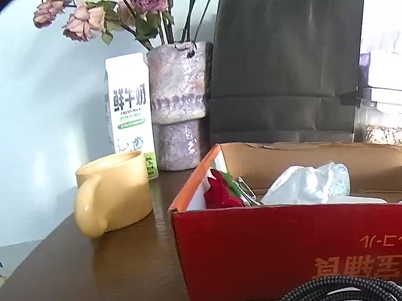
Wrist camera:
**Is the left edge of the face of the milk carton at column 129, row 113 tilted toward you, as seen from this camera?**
yes

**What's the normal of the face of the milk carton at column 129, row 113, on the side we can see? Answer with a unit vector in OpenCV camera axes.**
x=0.41, y=0.10, z=-0.91

